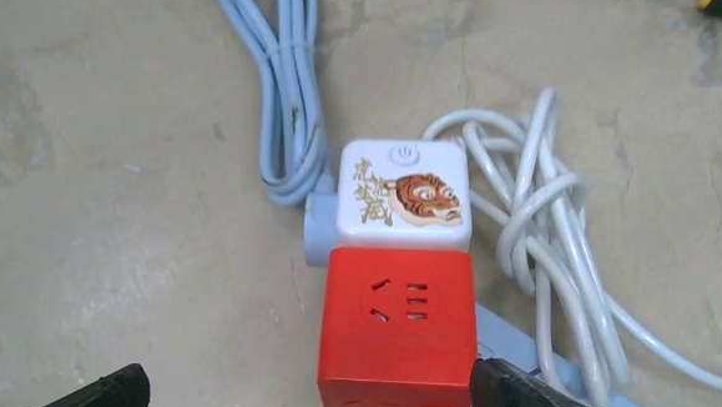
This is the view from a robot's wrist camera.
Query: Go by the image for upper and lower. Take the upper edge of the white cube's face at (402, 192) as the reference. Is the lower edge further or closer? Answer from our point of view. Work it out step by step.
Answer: Normal (right, down, forward): (-0.01, -0.60, -0.80)
Result: Closer
